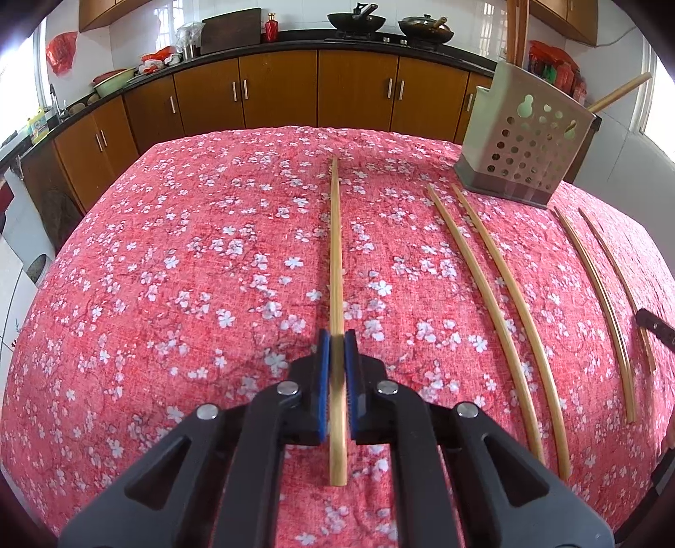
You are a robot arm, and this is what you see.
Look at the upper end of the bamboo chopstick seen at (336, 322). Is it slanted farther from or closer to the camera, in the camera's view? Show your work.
Ends: upper (334, 156); lower (339, 485)
Axis, lower to upper (right, down, forward): [-0.01, -0.78, 0.63]
Result: farther
